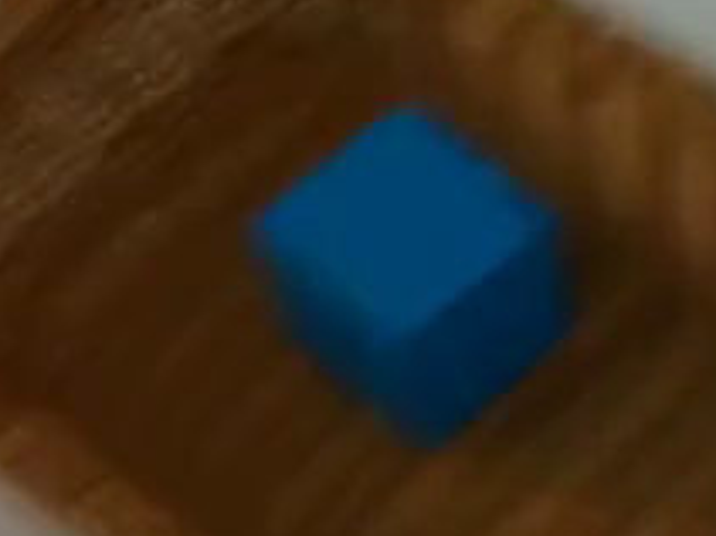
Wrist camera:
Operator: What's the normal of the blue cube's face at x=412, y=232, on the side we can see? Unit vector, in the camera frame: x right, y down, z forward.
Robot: [-0.14, -0.58, -0.80]
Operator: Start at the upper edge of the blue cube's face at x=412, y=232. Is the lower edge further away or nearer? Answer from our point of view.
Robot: Nearer.
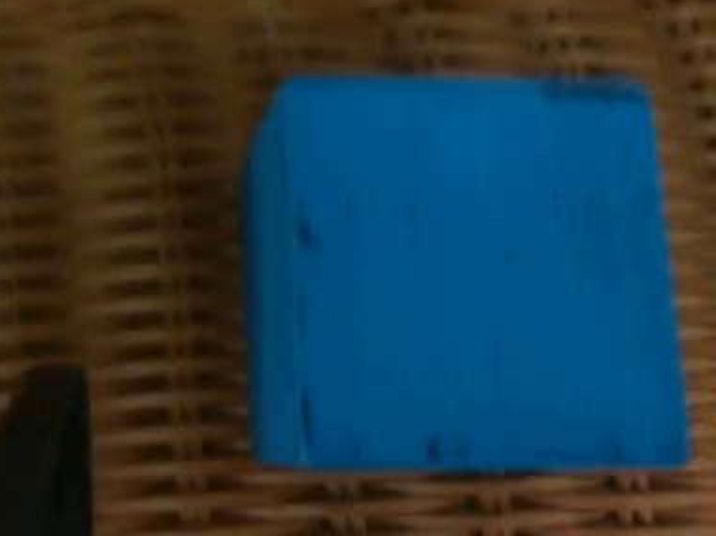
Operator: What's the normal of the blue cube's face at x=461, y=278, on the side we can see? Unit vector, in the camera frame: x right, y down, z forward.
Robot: [0.20, -0.14, -0.97]
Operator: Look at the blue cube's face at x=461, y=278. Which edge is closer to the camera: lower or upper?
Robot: Lower.
